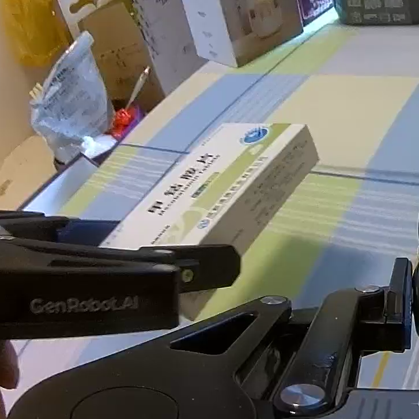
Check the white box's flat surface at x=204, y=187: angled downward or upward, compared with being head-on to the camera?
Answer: up
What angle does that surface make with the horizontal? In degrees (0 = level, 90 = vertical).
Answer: 6 degrees
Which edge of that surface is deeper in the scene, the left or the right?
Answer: left
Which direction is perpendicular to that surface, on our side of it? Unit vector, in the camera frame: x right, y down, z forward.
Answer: (-0.44, -0.74, -0.51)
